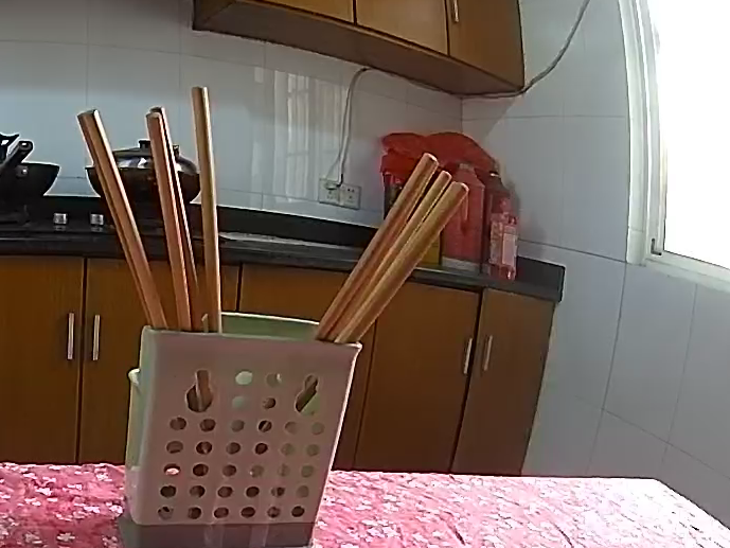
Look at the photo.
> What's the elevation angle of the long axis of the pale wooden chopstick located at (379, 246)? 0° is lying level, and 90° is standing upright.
64°
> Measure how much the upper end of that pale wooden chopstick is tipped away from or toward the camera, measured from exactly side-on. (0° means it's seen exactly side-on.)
Toward the camera by 8°
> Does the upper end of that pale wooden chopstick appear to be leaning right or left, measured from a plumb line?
Right
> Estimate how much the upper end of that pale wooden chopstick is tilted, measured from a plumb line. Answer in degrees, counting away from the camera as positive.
-8
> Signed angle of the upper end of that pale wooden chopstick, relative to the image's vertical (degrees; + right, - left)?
32
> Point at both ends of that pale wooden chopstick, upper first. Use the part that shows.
(433, 156) and (321, 336)
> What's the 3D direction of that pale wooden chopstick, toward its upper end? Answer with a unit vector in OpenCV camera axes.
[0.55, -0.82, -0.17]
